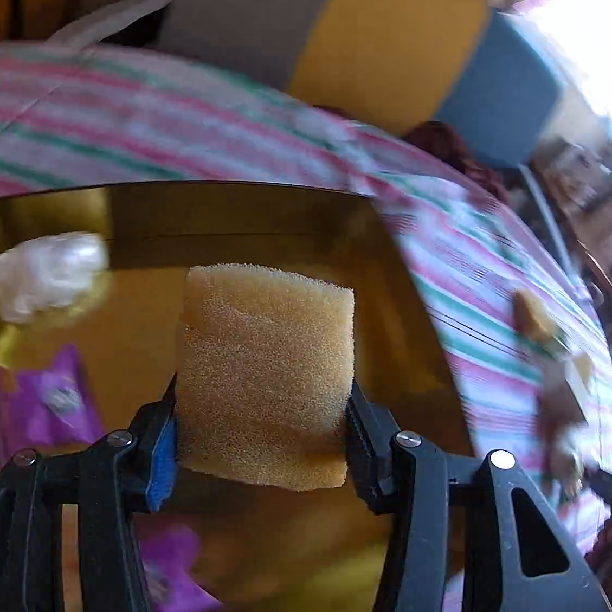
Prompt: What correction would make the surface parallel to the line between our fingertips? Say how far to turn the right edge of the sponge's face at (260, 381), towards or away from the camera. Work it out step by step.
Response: Normal (right, down, forward): [0.22, -0.26, -0.94]
Line between the fingertips: [0.99, 0.00, 0.14]
Result: Turn it towards the camera by 5 degrees.

